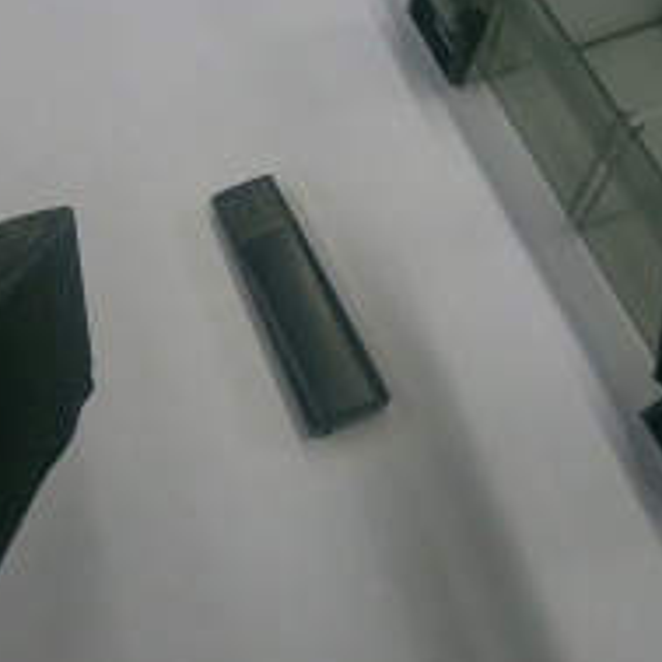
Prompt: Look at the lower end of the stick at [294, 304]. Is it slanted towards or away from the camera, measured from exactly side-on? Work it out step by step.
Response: Ends: lower [353, 423]; upper [235, 186]
Axis, upper to lower (right, down, forward): (0.43, 0.84, -0.31)
Result: Towards

